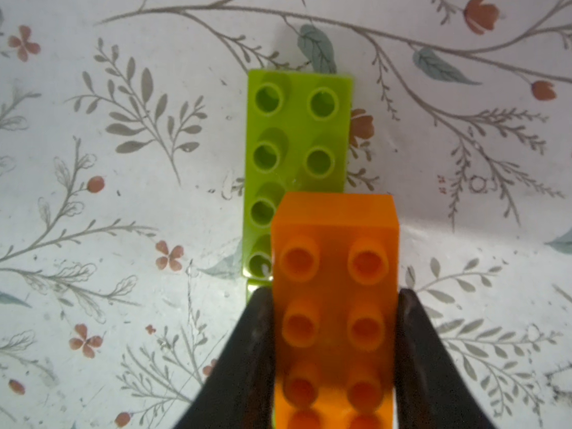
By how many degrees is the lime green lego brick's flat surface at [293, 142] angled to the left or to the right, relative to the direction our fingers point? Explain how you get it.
Normal (right, down, forward): x=-0.15, y=0.36, z=-0.92
Fingers: x=0.12, y=-0.66, z=0.74
Result: To the left by 1°
